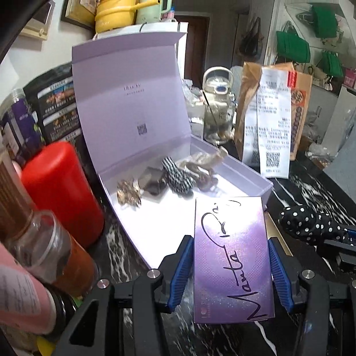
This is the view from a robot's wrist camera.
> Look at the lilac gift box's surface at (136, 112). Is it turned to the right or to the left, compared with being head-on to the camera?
To the right
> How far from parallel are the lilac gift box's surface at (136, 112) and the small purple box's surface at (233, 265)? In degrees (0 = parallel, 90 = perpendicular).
62°
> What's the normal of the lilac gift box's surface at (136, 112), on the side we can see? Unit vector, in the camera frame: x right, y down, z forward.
(0.50, 0.17, -0.85)
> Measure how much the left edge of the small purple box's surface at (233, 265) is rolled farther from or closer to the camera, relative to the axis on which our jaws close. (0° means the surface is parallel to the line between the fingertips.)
2° closer to the camera
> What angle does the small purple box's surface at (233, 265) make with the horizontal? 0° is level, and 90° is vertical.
14°
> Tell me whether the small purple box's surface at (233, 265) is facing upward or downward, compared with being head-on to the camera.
Upward
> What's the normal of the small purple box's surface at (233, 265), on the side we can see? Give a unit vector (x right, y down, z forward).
(-0.18, -0.60, -0.78)
